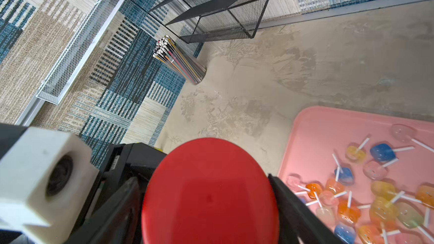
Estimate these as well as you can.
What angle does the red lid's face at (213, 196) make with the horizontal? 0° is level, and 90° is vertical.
44 degrees.
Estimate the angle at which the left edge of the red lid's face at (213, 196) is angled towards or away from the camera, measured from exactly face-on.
4 degrees towards the camera.
